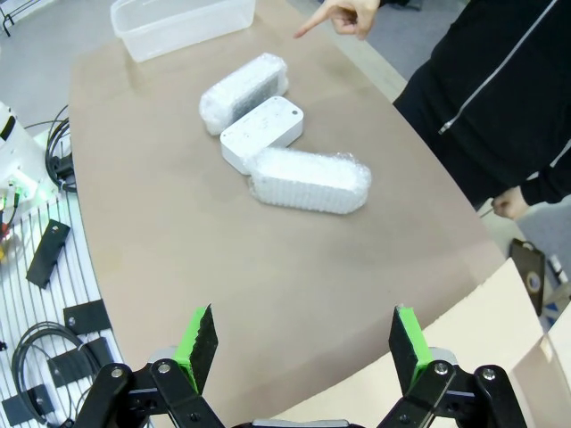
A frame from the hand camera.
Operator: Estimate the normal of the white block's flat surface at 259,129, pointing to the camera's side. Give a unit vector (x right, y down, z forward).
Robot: [0.05, -0.42, -0.90]
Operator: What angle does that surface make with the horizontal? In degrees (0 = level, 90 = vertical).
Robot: 0°
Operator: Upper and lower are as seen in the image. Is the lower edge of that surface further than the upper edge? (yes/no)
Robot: no
